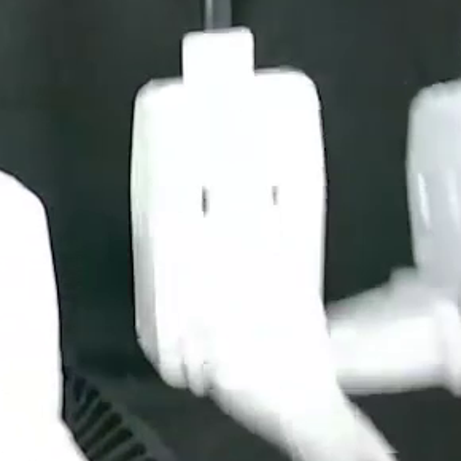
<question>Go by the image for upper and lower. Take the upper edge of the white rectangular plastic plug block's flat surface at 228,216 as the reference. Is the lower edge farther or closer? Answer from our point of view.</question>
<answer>Farther.</answer>
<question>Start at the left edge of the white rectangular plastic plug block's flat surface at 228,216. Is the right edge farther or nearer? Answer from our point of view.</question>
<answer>Farther.</answer>
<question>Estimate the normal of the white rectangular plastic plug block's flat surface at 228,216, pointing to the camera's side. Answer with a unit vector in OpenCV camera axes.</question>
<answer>[0.23, 0.22, -0.95]</answer>
